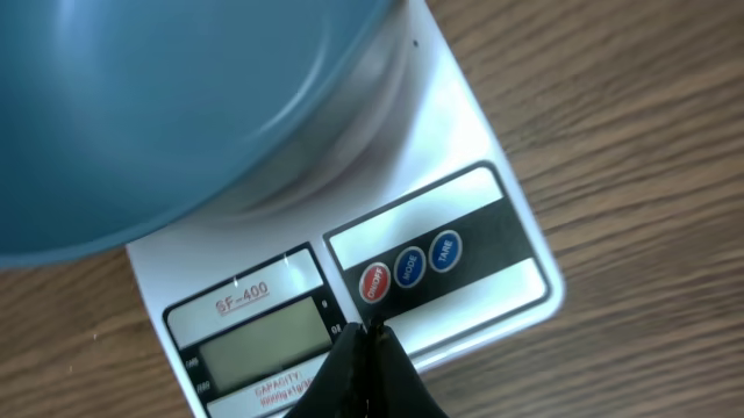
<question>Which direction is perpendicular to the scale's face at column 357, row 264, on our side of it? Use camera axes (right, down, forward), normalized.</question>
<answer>(-0.10, 0.00, -0.99)</answer>
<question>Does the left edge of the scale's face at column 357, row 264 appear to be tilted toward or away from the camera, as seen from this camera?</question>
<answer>away from the camera</answer>
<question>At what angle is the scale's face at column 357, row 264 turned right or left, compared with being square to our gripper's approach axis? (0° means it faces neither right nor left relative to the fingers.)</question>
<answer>left by 6°</answer>
